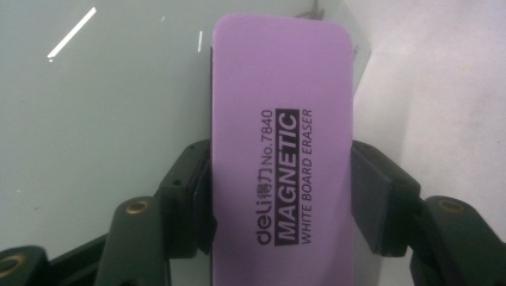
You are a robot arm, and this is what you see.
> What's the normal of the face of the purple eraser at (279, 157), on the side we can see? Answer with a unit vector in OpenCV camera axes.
x=0.17, y=-0.06, z=-0.98
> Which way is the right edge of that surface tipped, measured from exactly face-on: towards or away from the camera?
Away.
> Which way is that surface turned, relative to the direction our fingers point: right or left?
Right.
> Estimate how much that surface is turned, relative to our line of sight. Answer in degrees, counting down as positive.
0
